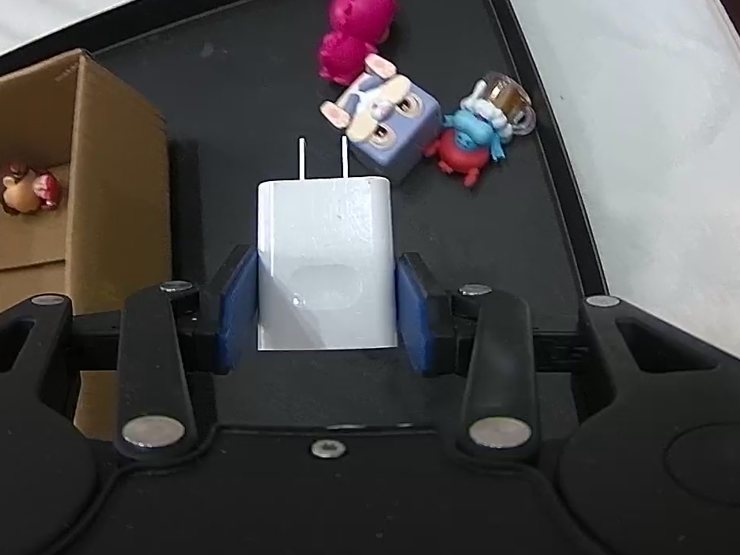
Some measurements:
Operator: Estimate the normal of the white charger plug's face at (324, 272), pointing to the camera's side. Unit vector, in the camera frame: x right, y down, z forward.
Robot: (0.00, -0.05, -1.00)
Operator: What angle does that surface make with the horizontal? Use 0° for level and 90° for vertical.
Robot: 15 degrees
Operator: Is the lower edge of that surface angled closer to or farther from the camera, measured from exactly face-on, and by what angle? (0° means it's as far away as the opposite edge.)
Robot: 3 degrees closer
